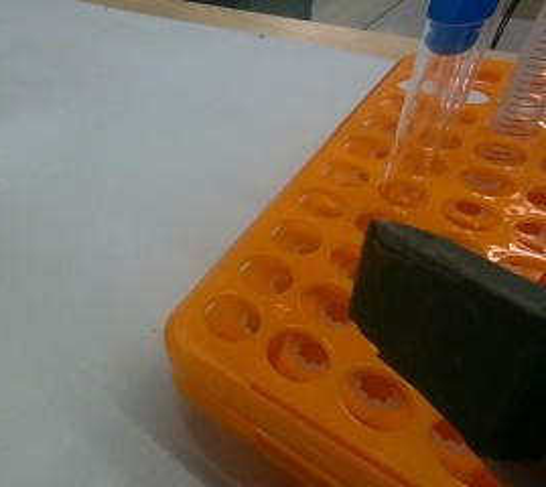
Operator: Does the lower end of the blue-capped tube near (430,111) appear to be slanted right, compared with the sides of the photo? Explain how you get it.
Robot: Ends: lower (399,205); upper (468,0)
Result: nope
